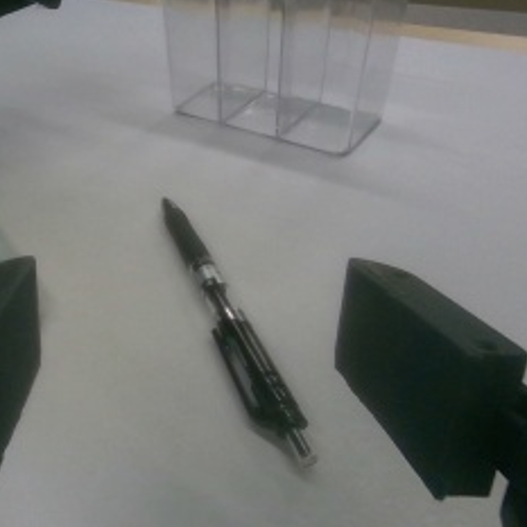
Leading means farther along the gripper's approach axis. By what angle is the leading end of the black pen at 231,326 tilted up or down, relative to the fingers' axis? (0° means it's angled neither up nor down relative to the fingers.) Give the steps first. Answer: Ends: upper 164,199; lower 305,468
Axis, lower to upper (right, down, forward): [-0.42, -0.64, 0.64]
Fingers: [-0.23, -0.32, 0.92]
Result: 22° up
